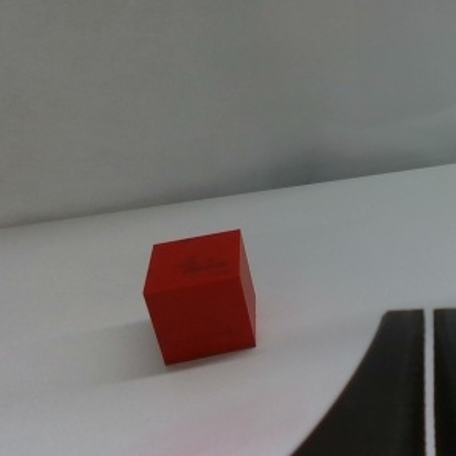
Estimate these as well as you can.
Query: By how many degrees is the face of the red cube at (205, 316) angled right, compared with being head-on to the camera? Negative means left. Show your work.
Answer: Normal (right, down, forward): (0.00, 0.51, -0.86)
Result: -1
